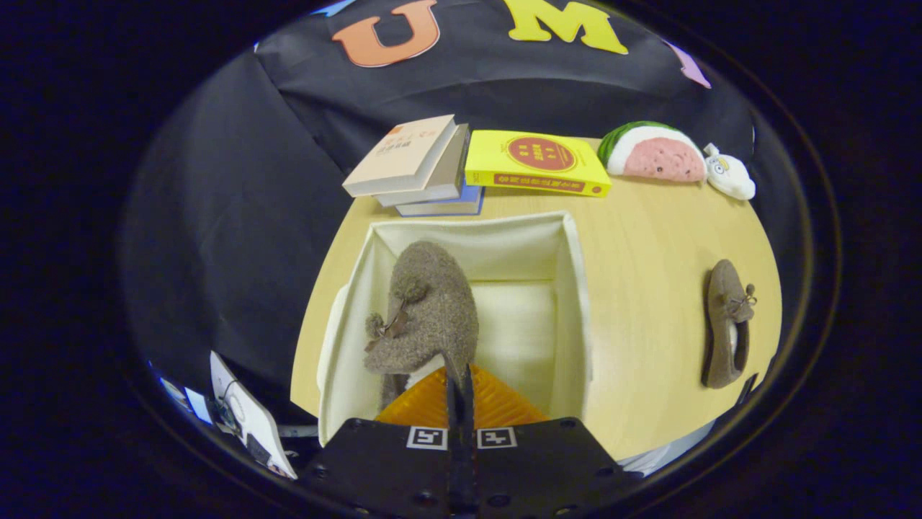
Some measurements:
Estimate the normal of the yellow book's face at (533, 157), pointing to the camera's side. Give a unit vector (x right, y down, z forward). (-0.09, -0.45, -0.89)
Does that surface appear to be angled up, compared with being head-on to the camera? Yes
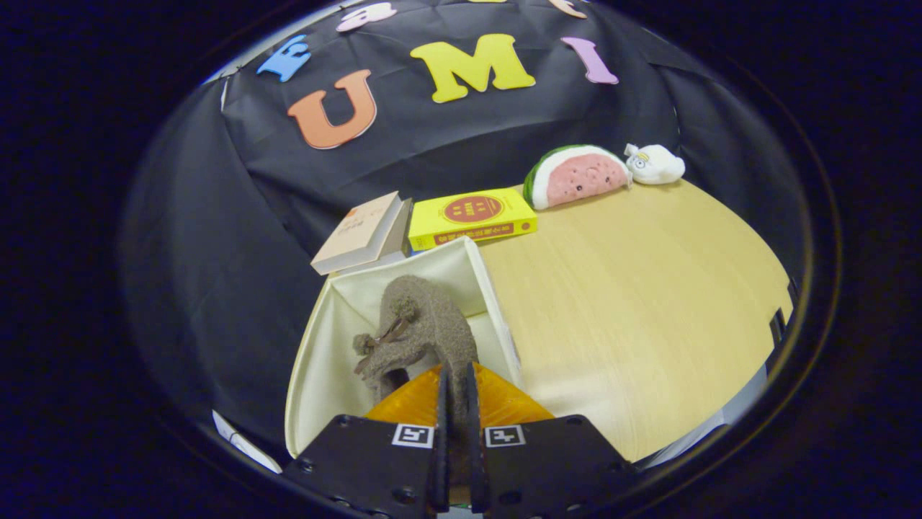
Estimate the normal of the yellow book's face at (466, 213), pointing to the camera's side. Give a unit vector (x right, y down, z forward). (-0.14, -0.72, -0.68)
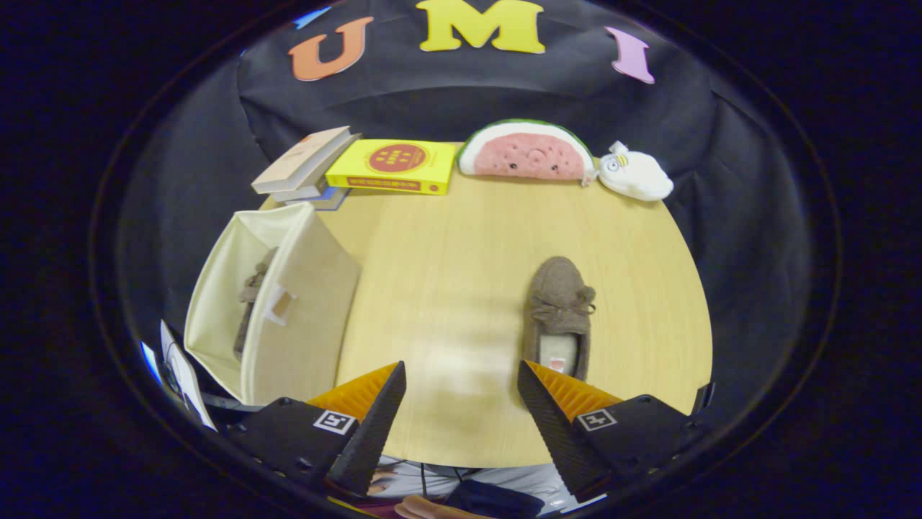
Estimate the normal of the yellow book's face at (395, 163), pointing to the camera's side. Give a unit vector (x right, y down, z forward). (0.13, -0.48, -0.87)
